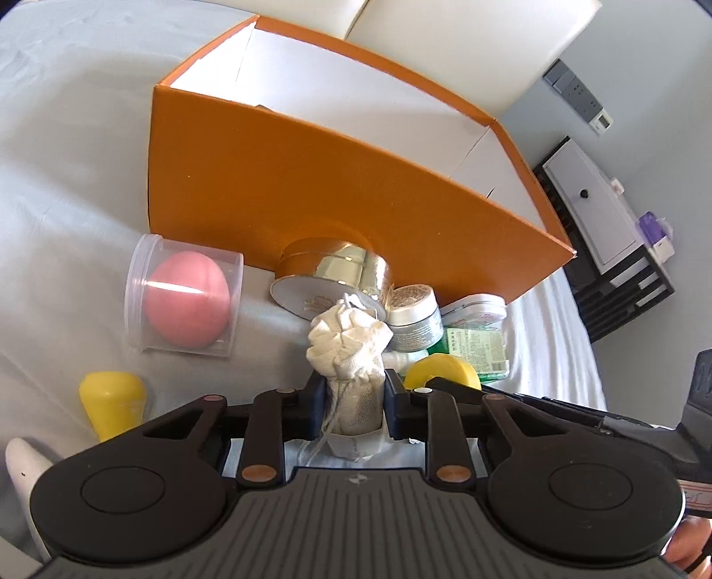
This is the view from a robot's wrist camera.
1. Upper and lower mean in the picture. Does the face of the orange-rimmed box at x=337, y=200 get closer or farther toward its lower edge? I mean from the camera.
farther
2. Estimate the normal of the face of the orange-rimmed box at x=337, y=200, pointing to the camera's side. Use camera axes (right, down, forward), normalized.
x=0.01, y=0.82, z=-0.57
